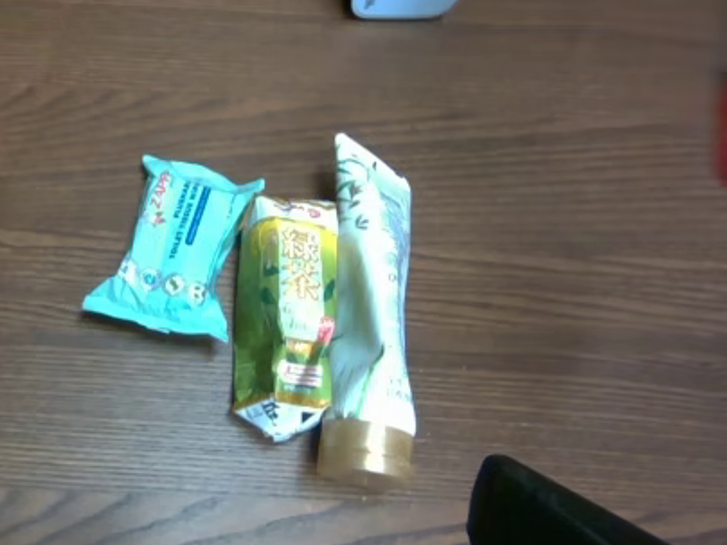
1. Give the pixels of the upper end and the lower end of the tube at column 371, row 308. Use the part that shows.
column 373, row 131 and column 368, row 488
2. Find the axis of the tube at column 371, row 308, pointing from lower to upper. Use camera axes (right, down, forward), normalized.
x=0.01, y=-0.90, z=0.44
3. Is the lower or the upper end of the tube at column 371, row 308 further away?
upper
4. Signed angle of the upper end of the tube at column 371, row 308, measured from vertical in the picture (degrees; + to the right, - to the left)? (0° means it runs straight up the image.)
1
